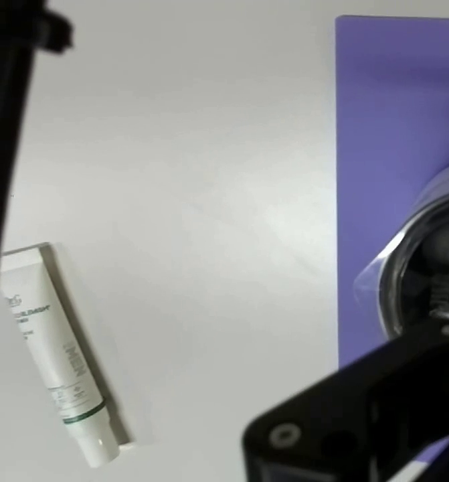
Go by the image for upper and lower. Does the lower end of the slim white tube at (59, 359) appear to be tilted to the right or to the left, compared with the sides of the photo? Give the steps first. Ends: lower (106, 462); upper (12, 252)
Result: Right.
